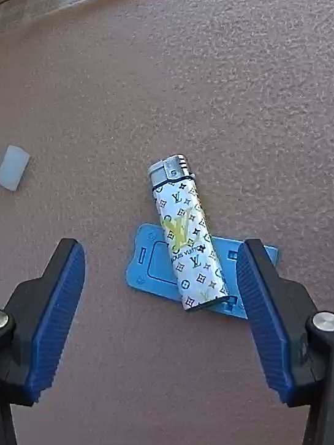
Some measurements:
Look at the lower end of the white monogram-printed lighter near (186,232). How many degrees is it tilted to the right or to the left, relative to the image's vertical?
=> To the right by 17°.
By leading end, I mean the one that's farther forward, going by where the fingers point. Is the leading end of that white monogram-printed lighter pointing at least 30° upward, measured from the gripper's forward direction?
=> Yes.
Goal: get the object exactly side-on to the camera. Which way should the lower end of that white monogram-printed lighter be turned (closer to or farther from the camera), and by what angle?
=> Turn it farther from the camera by 22°.
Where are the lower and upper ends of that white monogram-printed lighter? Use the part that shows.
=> (208,305) and (164,158)
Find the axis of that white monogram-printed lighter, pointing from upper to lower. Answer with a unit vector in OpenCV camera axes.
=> (0.24, 0.89, -0.39)
